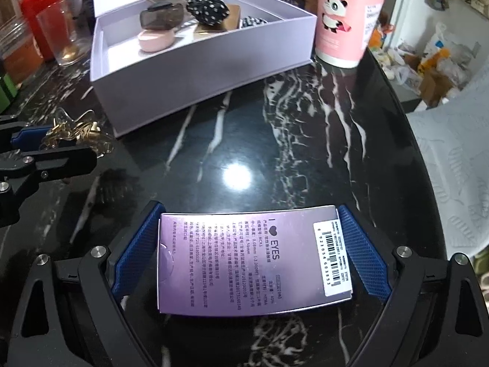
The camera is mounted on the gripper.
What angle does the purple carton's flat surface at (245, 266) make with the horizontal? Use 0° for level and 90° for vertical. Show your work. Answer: Normal (right, down, forward): (0.01, -0.43, -0.90)
Up: (-0.01, -0.48, -0.88)
Result: 4 degrees
